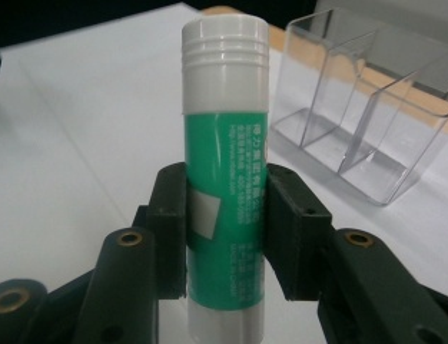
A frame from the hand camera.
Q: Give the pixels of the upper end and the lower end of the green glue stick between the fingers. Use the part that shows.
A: <221, 15> and <229, 342>
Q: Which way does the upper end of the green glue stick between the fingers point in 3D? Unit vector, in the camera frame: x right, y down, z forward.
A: [-0.03, -0.99, -0.11]
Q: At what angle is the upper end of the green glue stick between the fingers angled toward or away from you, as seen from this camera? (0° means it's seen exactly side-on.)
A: 9° toward me.
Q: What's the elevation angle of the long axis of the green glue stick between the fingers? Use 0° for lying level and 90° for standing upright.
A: 50°.
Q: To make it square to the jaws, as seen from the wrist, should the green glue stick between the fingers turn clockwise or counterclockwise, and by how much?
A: Turn it 2° clockwise.
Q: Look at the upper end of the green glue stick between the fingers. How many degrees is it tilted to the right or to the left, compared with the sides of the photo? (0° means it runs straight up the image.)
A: 1° to the left.
